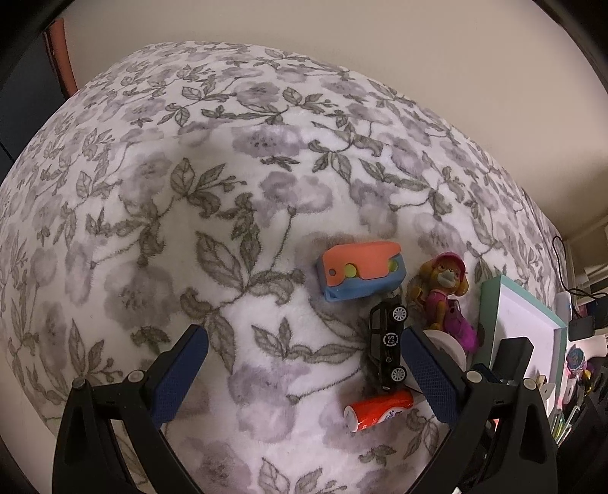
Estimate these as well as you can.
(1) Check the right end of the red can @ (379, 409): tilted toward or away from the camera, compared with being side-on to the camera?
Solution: away from the camera
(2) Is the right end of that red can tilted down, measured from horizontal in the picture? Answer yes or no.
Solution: no
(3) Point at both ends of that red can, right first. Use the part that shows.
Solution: (412, 396) and (345, 420)
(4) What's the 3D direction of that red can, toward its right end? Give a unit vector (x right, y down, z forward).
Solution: (0.97, -0.08, 0.23)
